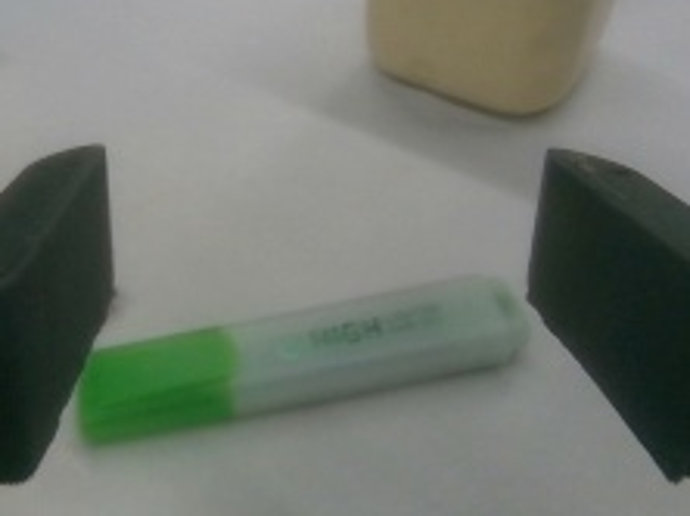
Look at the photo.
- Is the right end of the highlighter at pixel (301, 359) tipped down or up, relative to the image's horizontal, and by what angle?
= up by 11°
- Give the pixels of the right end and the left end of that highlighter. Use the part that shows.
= (524, 313) and (77, 404)
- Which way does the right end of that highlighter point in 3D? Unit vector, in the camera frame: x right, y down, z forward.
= (0.96, -0.19, 0.19)
